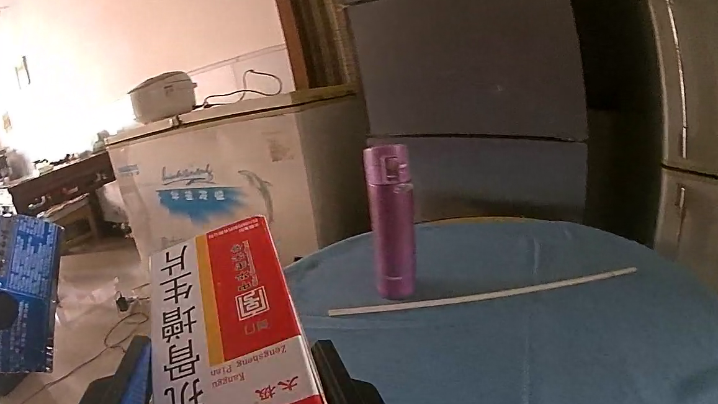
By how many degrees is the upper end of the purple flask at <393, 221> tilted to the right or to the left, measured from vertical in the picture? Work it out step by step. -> Ends: upper <385, 144>; lower <396, 298>
Result: Left by 4 degrees
